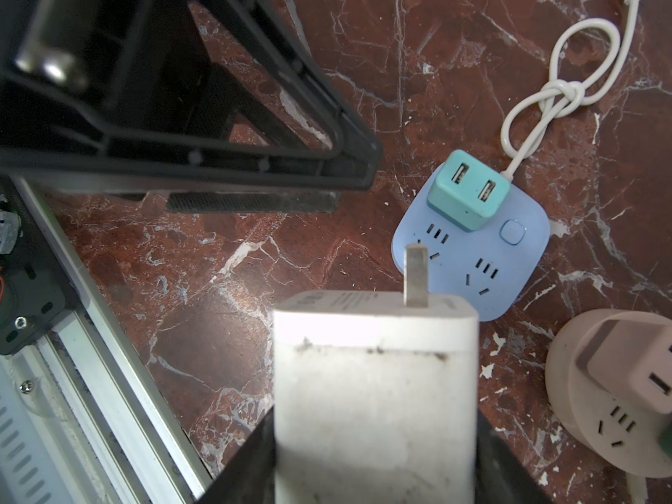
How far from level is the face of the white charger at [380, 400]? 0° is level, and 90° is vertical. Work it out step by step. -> Normal (right, down, forward): (-0.25, 0.05, -0.97)
Up: (-0.16, -0.14, -0.98)
Result: 12°
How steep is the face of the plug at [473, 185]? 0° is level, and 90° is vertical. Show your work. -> Normal (right, down, forward): (-0.21, -0.11, -0.97)
Up: (-0.16, -0.14, -0.98)
Result: 3°
